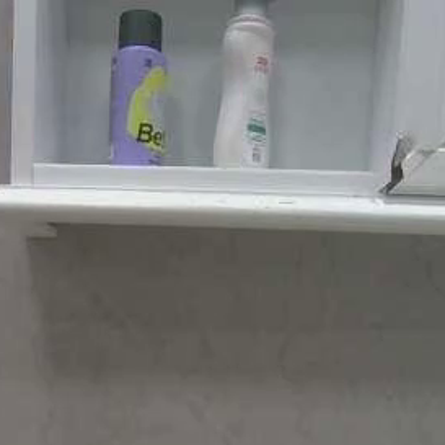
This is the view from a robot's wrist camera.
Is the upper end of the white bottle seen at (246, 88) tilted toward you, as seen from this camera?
no

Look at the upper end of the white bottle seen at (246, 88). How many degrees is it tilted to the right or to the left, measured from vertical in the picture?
4° right

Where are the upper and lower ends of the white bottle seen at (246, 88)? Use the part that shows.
(252, 0) and (241, 167)

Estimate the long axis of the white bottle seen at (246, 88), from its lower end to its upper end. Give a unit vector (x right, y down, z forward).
[0.06, -0.99, 0.09]

